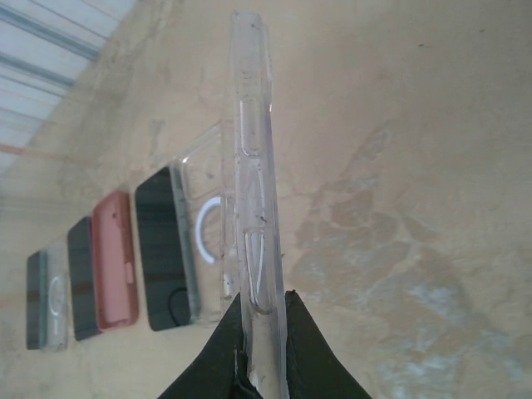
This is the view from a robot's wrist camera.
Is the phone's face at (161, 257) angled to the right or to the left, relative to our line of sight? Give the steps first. Normal (right, down, forward): [-0.64, -0.08, -0.77]
Result: To the left
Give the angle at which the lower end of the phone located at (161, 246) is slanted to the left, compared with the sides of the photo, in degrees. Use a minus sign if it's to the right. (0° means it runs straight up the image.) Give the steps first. Ends: lower (170, 328); upper (152, 168)
Result: -7
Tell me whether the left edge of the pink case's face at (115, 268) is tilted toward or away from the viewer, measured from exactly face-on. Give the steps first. Normal (right, down, forward): [-0.64, -0.09, -0.76]
Result: Away from the viewer
